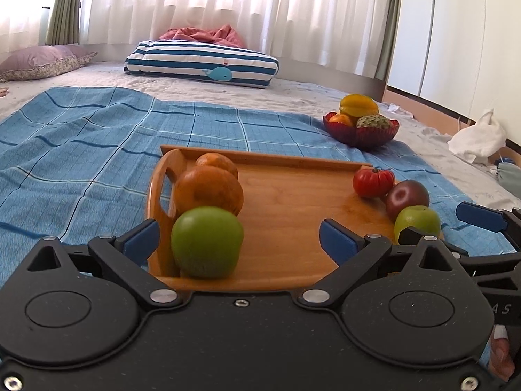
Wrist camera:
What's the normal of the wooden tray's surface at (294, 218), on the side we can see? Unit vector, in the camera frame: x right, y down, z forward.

x=0.19, y=-0.82, z=-0.53

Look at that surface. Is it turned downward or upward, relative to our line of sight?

upward

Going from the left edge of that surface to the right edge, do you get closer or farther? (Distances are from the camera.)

farther

